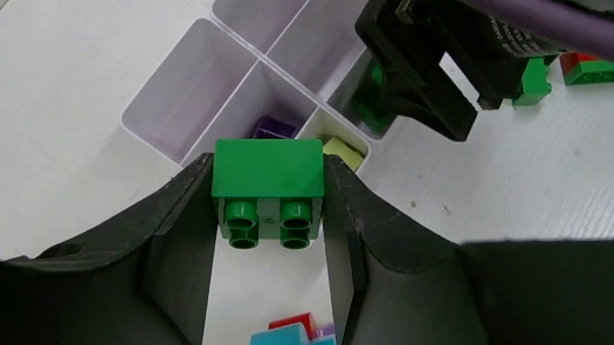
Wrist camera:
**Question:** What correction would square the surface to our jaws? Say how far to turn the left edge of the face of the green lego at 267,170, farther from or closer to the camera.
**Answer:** Turn it farther from the camera by 1°

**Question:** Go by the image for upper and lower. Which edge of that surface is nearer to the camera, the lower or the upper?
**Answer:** Lower

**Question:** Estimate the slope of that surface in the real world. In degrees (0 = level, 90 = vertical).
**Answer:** 19°

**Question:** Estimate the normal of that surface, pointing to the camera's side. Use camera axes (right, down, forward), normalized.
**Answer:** x=0.04, y=-0.46, z=-0.89

